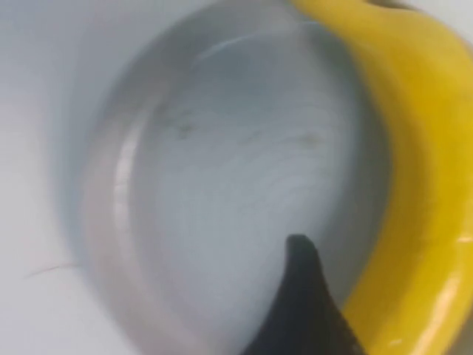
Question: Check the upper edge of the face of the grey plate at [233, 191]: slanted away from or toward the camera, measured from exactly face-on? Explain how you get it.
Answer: Normal (right, down, forward): (-0.01, 0.18, -0.98)
Result: Toward.

